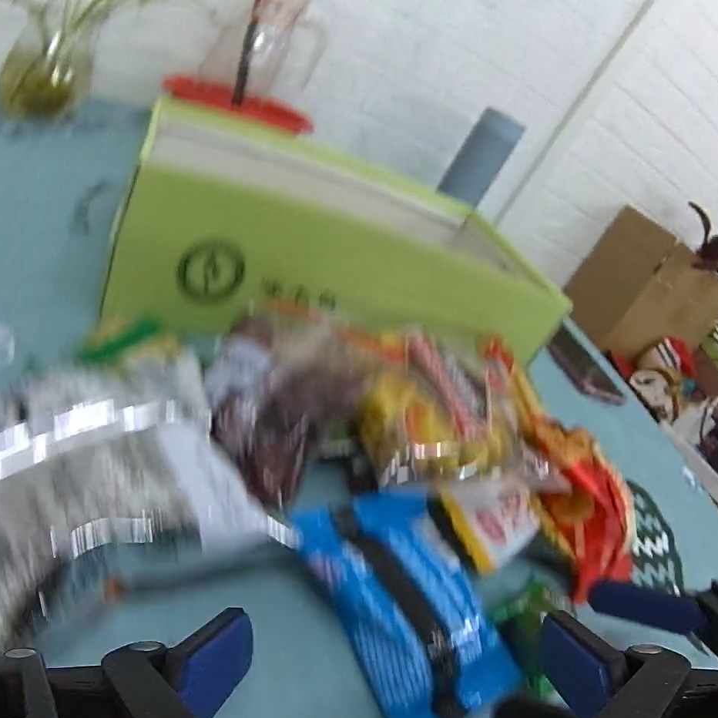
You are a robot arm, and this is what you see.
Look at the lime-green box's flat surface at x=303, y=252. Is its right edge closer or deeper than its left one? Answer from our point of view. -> deeper
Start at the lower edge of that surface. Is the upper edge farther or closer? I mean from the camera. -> closer
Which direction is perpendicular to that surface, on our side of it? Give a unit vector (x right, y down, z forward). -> (0.27, 0.59, -0.76)
